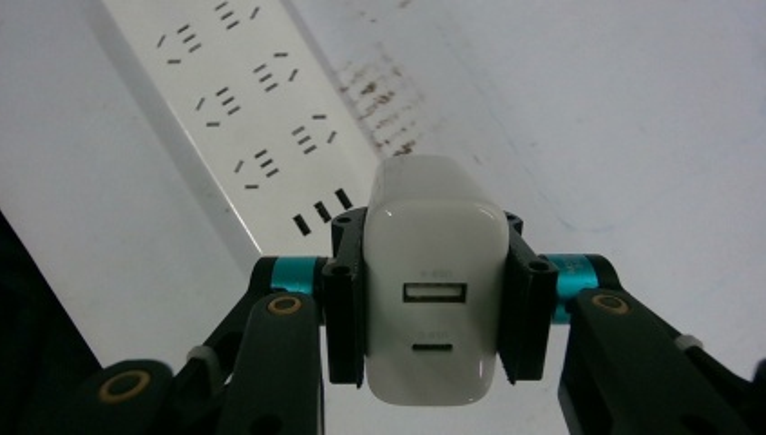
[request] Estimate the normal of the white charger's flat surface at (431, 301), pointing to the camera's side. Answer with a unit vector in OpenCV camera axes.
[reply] (0.01, 0.27, -0.96)
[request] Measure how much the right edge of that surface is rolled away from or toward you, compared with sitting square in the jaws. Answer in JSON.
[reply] {"direction": "none", "degrees": 0}
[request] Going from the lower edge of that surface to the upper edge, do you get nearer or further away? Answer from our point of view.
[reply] Nearer.
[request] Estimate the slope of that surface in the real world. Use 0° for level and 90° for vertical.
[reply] 16°.
